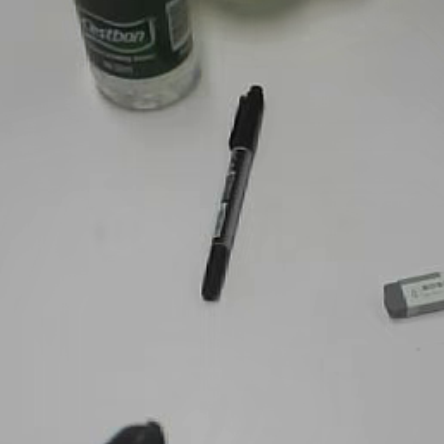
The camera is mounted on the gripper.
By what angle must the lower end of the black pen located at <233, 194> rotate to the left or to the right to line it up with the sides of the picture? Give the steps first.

Ends: lower <210, 300>; upper <256, 86>
Result: Turn it to the right by 12°.

